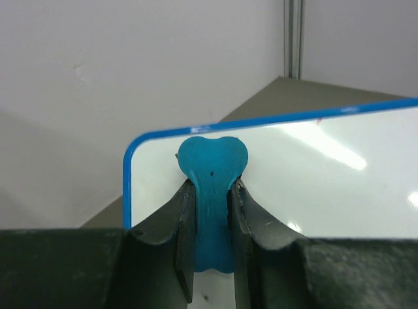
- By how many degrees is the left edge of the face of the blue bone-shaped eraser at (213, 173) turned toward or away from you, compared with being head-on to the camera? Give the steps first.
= Normal (right, down, forward): (-0.07, -0.21, -0.98)
Result: 3 deg away.
